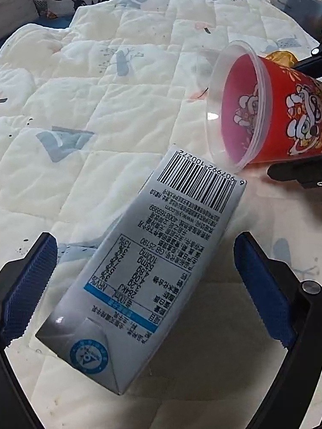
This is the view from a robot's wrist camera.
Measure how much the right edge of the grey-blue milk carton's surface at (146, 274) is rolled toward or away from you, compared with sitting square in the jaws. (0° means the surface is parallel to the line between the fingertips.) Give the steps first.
Normal (right, down, forward): x=0.03, y=-0.35, z=-0.93
Line between the fingertips: x=1.00, y=0.00, z=0.08
Result: Toward by 3°
